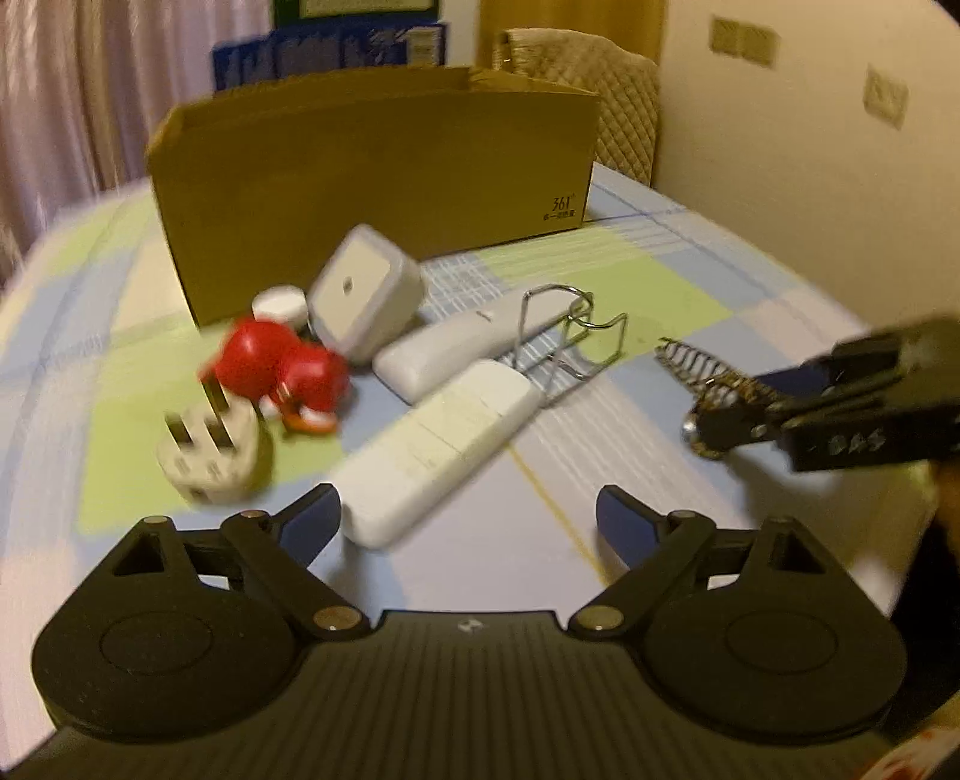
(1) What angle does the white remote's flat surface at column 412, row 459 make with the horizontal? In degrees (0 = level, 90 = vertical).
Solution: 7 deg
